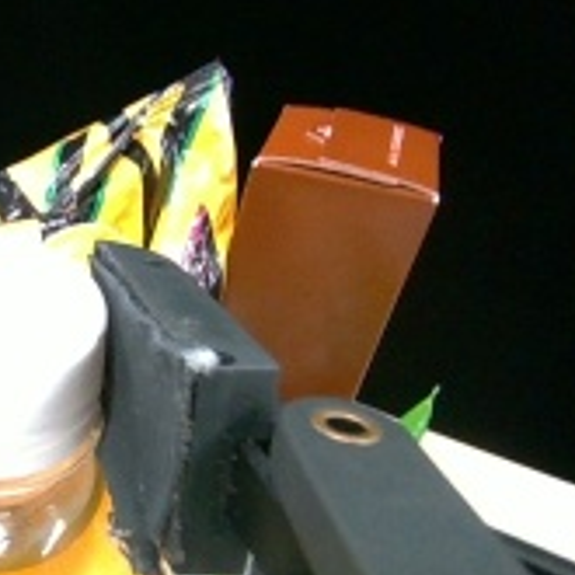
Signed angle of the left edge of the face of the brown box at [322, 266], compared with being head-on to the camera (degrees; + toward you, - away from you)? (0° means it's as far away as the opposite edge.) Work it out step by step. Normal (right, down, forward): x=-0.16, y=0.49, z=-0.85
Result: -8
